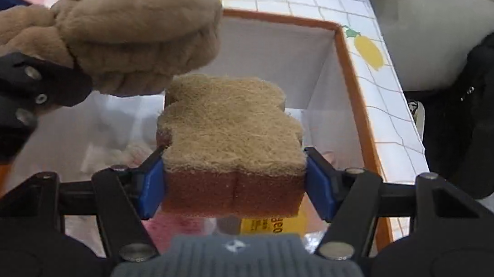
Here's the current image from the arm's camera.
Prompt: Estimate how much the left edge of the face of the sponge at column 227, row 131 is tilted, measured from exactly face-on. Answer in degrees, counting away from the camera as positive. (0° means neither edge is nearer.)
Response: -2

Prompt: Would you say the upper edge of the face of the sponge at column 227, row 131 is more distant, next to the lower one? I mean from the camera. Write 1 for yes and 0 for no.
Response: 1

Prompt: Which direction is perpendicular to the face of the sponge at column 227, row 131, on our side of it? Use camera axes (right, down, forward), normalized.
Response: x=0.06, y=-0.77, z=-0.64

